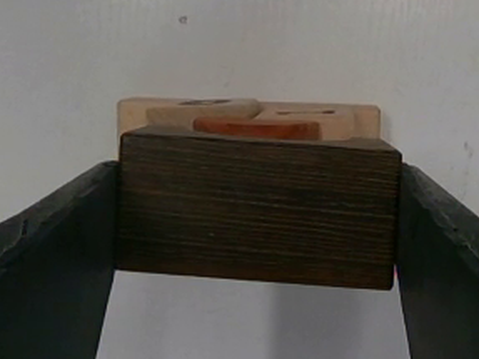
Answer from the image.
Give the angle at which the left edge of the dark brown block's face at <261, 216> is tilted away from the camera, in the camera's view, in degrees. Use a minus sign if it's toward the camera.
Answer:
6
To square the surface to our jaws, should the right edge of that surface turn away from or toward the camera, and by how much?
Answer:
Turn it away from the camera by 3°.
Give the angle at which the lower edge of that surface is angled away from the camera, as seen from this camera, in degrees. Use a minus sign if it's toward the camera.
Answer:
11
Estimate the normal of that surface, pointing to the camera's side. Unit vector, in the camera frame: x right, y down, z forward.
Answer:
(-0.13, 0.14, -0.98)
